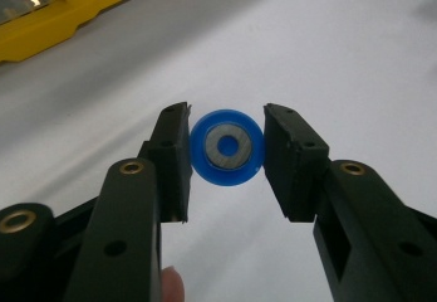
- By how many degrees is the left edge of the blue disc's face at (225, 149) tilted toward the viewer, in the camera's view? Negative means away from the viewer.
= 4
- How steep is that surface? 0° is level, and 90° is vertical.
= 27 degrees.
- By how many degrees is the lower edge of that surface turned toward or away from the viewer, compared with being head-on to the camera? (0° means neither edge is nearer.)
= Away from the viewer by 2 degrees.
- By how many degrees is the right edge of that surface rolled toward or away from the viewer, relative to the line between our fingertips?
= Away from the viewer by 1 degree.
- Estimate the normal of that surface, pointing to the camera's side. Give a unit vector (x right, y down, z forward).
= x=0.05, y=0.04, z=-1.00
